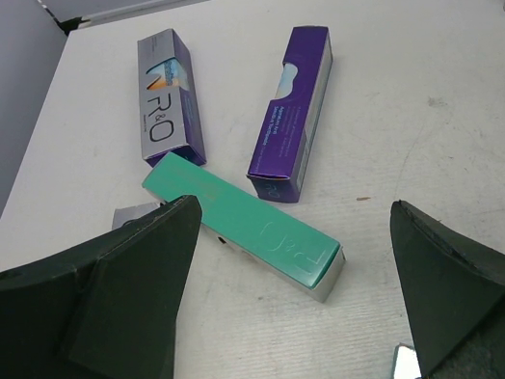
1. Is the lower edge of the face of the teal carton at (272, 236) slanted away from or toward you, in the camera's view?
toward
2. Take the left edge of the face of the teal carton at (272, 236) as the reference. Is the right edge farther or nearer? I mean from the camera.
nearer
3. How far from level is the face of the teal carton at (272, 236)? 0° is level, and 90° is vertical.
3°
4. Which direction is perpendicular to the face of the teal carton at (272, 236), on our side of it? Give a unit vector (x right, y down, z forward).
[-0.31, -0.42, -0.85]
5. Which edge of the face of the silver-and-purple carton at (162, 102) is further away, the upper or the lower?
upper
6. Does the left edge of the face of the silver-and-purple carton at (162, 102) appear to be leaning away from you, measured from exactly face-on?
yep
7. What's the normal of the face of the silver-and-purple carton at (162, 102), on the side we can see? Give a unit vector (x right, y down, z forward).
[-0.32, -0.46, -0.83]
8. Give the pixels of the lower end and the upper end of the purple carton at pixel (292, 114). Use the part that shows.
(269, 200) and (317, 24)
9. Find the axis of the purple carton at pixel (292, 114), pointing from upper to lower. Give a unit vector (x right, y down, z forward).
[-0.26, 0.88, -0.39]
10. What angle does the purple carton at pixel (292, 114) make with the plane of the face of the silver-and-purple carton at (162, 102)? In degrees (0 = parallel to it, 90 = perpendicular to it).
0°
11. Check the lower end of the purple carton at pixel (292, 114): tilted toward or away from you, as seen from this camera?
toward
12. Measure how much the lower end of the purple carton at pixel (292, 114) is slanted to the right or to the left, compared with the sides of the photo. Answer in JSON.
{"direction": "left", "degrees": 15}
